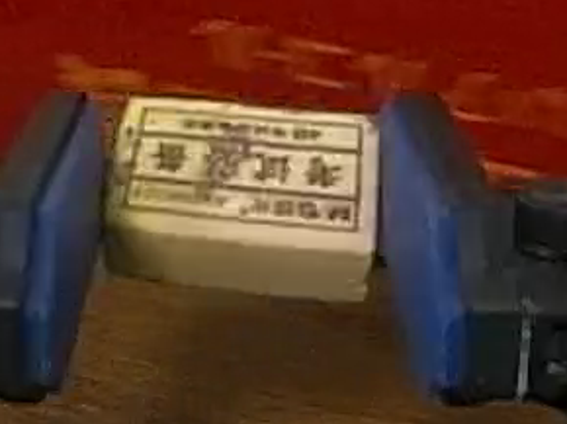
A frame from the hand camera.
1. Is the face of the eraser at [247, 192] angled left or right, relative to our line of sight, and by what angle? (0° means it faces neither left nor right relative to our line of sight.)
1 degree left.
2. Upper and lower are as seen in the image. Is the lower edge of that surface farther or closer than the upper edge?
Closer.
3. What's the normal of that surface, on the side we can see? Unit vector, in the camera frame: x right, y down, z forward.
x=0.01, y=-0.57, z=-0.82
